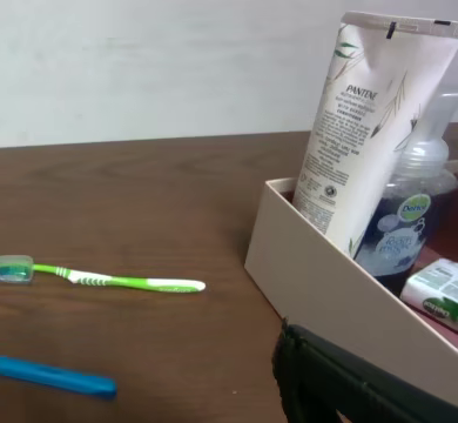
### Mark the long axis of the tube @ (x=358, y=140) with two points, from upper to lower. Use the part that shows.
(x=413, y=12) and (x=314, y=245)

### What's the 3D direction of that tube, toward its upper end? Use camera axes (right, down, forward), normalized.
(0.23, -0.88, -0.42)

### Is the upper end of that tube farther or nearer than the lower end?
Nearer

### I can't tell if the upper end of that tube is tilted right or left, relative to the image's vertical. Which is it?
Right

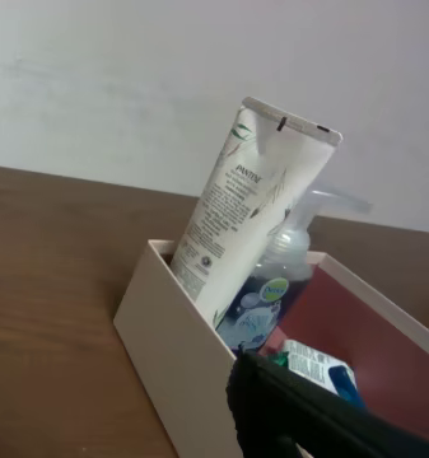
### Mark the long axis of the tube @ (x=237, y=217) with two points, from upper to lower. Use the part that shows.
(x=297, y=112) and (x=183, y=310)

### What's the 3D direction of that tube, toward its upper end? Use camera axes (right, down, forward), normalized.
(0.44, -0.86, -0.25)

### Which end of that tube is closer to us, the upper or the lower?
Upper

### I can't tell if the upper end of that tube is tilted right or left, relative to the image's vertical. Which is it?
Right

